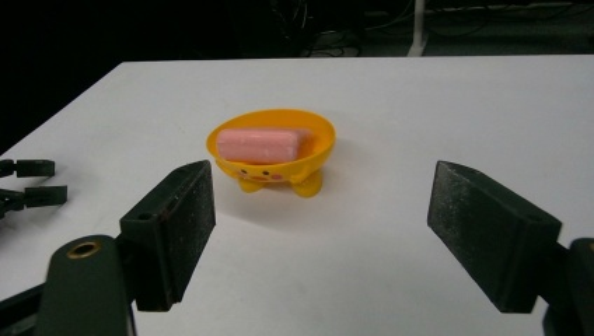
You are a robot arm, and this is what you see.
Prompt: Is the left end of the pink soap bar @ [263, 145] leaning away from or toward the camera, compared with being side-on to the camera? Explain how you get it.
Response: Ends: left [216, 146]; right [309, 143]
Axis, right to left (right, down, forward): x=-0.95, y=0.00, z=0.31
Result: Away from the camera.

